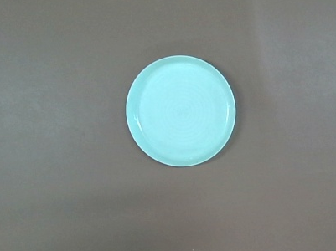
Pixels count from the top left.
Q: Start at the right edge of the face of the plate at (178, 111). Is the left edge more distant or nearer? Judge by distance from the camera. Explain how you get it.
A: Normal (right, down, forward): [-0.20, 0.02, -0.98]
Result: more distant
